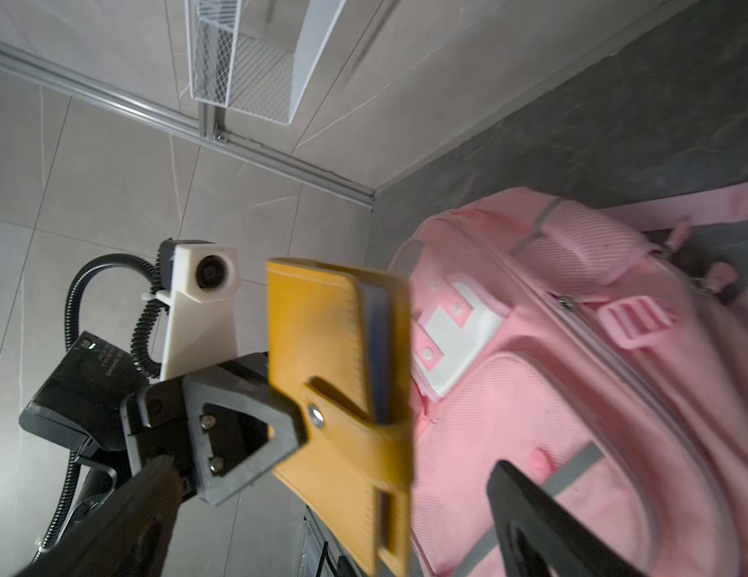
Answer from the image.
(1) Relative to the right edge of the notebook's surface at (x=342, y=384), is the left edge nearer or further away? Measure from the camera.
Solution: further away
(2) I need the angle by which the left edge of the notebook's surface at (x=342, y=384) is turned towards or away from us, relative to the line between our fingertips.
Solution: 50 degrees away
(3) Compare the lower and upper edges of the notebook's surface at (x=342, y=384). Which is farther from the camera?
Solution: lower
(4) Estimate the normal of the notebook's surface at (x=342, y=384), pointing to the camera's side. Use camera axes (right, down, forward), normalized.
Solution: (-0.68, 0.18, -0.71)
